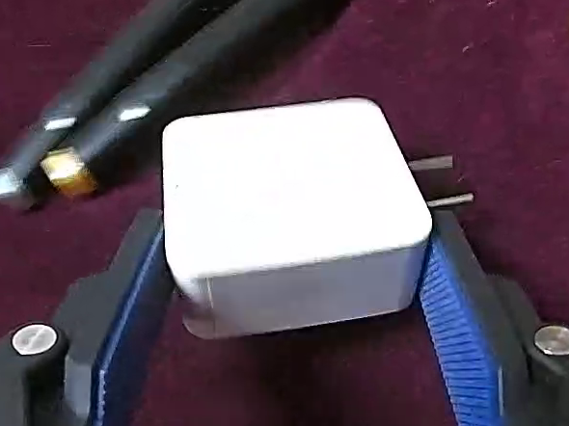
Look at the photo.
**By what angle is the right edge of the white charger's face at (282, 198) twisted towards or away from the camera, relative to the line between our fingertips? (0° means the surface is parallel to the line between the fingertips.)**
0°.

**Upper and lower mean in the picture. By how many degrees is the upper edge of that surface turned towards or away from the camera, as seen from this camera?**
Away by 44°.

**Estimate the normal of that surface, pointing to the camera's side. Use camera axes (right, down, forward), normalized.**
[-0.01, -0.68, -0.73]

